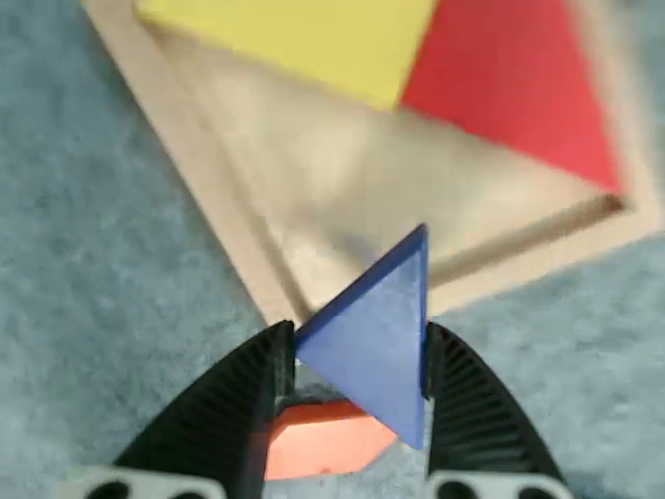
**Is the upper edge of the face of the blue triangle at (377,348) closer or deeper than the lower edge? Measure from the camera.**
Closer.

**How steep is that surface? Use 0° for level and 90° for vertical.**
6°.

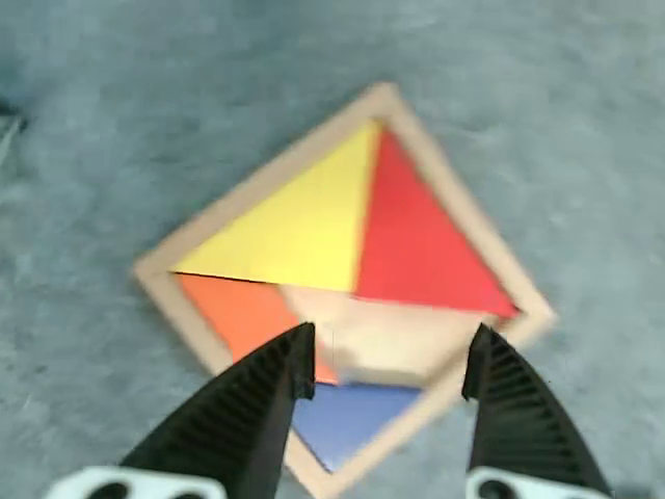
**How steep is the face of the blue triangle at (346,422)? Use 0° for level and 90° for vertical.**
0°.

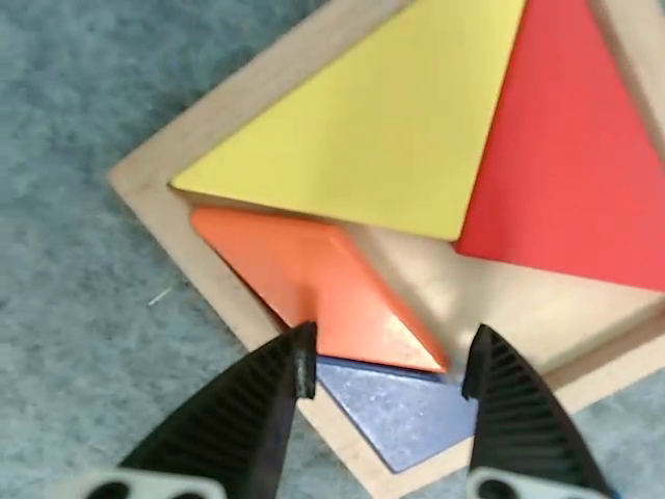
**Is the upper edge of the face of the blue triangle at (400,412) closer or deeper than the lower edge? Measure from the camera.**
Closer.

